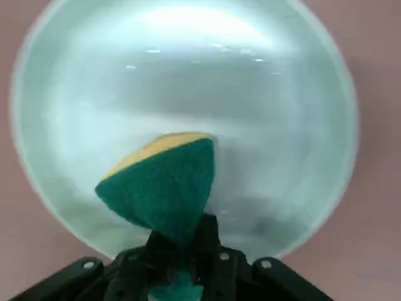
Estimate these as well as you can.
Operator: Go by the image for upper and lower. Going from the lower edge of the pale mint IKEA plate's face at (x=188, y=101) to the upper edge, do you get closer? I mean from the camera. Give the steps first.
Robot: Normal (right, down, forward): [-0.08, 0.38, -0.92]
Result: yes
